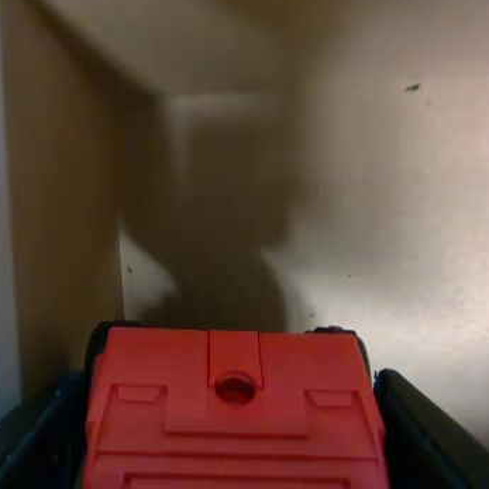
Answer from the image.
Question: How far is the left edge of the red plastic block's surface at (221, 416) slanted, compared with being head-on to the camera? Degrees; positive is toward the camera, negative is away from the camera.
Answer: 2

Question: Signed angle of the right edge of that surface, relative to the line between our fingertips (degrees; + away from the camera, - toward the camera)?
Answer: 1

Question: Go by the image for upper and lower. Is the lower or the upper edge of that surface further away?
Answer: the upper edge

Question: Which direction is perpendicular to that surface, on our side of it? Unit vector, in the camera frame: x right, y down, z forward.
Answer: (0.07, -0.59, -0.80)

